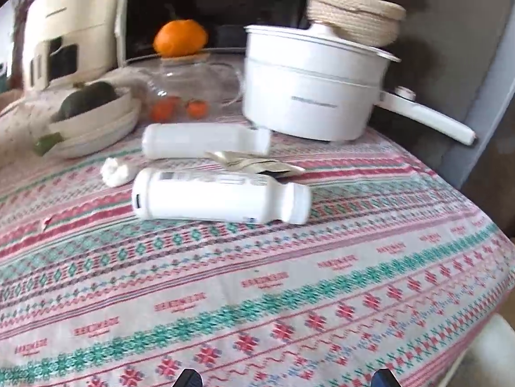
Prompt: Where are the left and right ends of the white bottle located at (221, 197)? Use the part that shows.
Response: (132, 193) and (310, 208)

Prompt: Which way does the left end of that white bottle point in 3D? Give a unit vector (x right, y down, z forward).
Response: [-0.99, -0.13, -0.07]

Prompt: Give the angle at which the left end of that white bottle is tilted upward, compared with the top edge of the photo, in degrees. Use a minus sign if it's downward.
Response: 5

